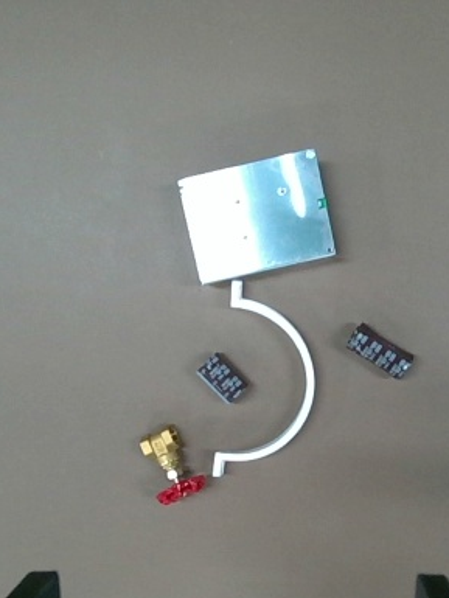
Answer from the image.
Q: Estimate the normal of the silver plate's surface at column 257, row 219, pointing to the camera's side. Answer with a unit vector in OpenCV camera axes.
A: (-0.11, 0.03, -0.99)
